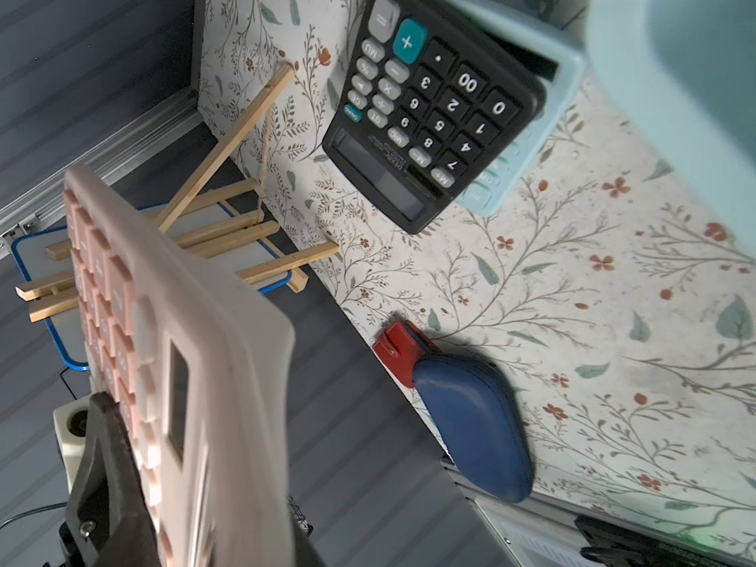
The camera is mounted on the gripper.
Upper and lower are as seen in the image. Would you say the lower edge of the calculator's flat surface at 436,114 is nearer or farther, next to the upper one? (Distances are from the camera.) farther
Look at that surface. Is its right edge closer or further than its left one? closer
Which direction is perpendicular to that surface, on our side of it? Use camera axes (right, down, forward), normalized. [-0.68, 0.61, -0.41]
